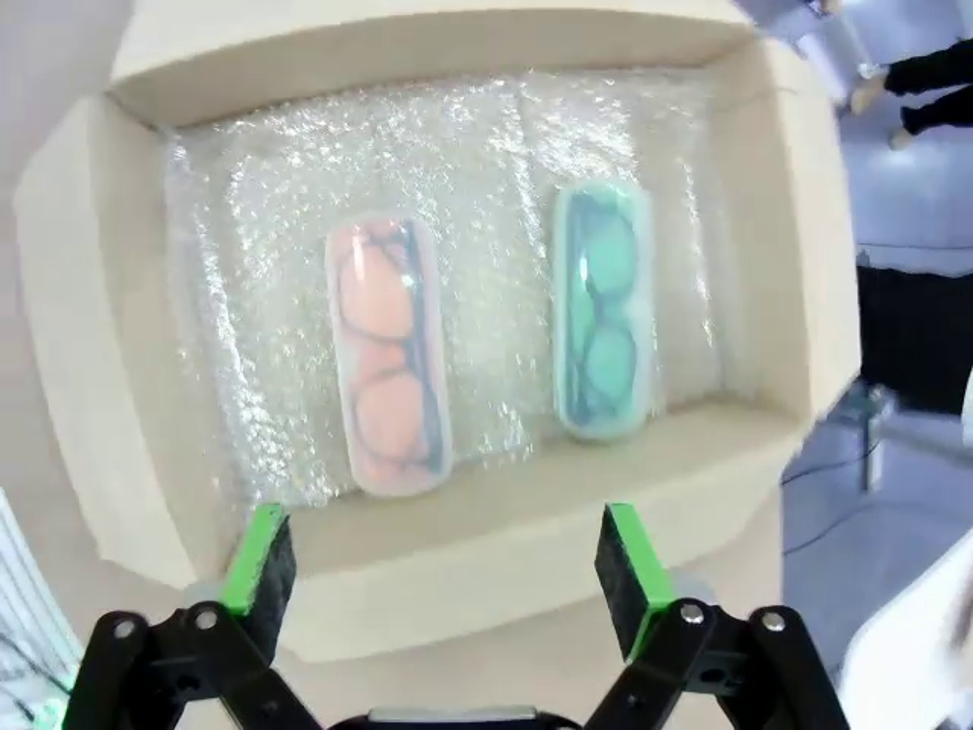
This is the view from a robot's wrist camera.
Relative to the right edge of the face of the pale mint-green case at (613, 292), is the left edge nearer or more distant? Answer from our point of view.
Nearer.
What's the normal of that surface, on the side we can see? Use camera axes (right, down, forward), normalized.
(0.23, 0.12, -0.97)
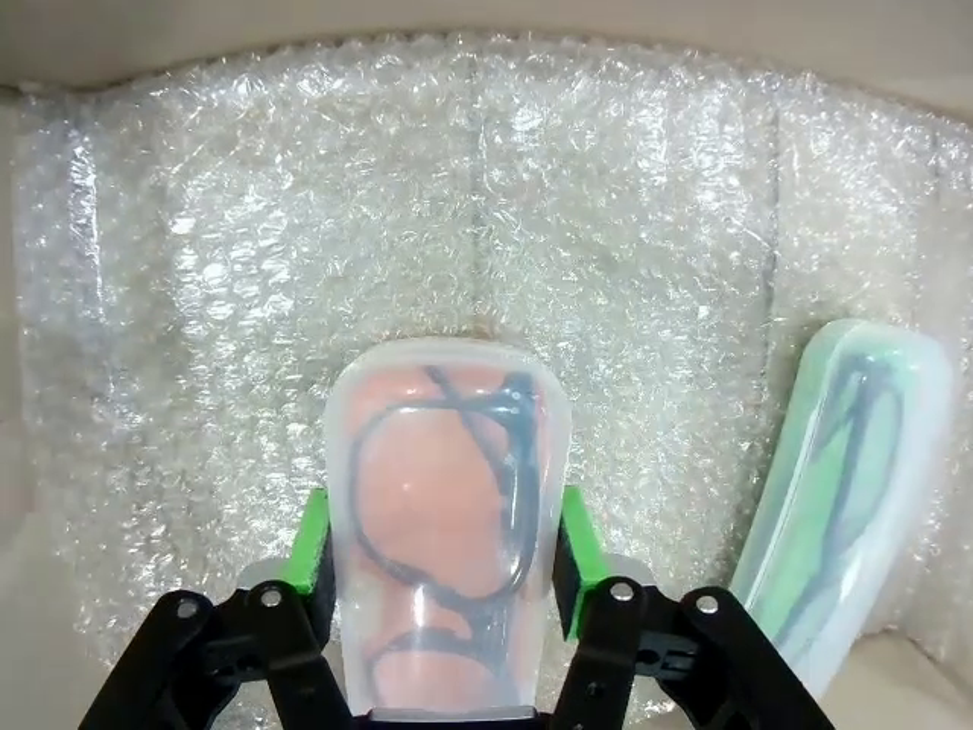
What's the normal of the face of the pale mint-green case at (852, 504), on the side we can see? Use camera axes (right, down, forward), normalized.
(0.06, 0.21, -0.98)
